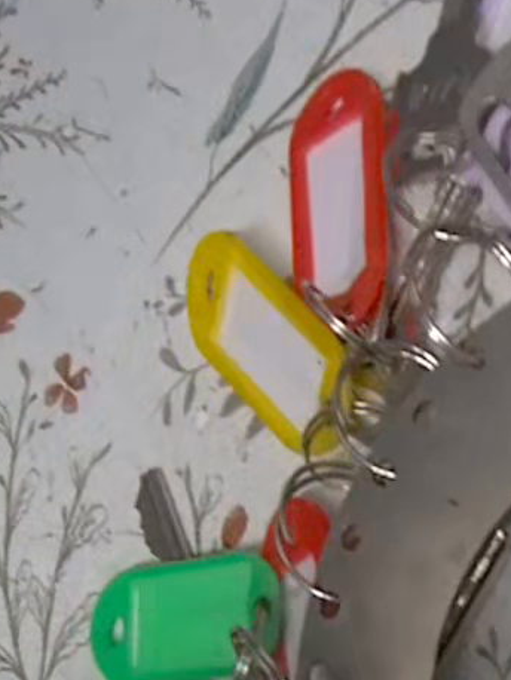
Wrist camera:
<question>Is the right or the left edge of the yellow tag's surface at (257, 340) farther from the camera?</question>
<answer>The left edge.</answer>
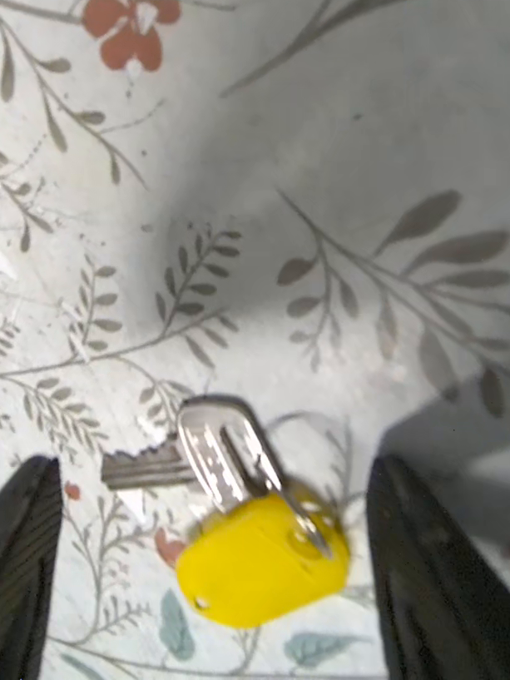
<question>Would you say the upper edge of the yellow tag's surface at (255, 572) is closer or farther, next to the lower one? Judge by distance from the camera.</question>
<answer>Closer.</answer>
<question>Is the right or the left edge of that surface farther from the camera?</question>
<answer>The left edge.</answer>
